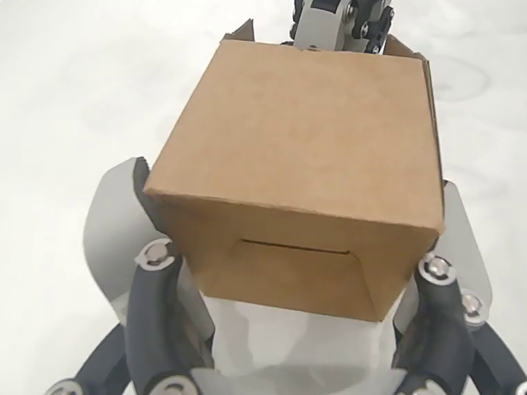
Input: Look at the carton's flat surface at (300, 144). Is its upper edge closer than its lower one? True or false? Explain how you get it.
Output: Normal (right, down, forward): x=-0.06, y=-0.56, z=-0.83
Result: false
